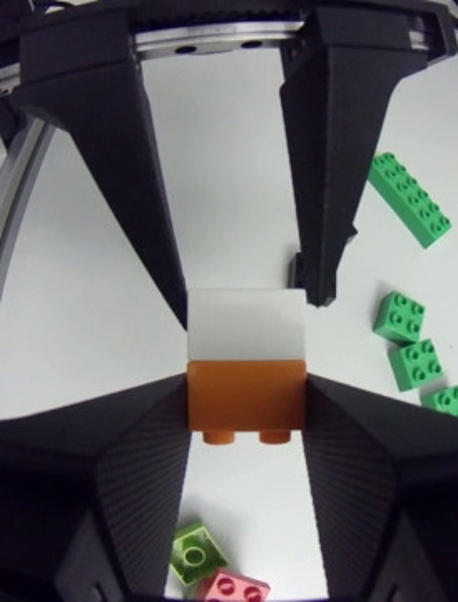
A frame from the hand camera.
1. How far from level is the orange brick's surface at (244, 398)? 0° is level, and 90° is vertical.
17°
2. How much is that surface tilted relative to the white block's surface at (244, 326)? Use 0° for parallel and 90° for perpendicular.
1°
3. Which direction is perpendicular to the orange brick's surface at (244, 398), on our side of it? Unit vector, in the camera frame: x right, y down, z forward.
(-0.02, -0.09, -1.00)
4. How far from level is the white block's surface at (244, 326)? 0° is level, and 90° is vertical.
16°
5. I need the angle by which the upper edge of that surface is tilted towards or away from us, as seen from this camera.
away by 2°
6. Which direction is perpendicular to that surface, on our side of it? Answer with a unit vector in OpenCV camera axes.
(-0.02, -0.10, -0.99)
